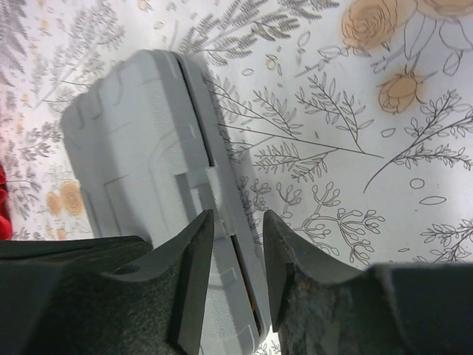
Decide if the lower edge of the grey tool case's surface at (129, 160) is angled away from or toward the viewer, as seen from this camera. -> away from the viewer
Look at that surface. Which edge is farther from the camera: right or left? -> the left edge
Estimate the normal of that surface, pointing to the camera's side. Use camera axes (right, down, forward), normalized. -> x=-0.55, y=0.18, z=-0.82
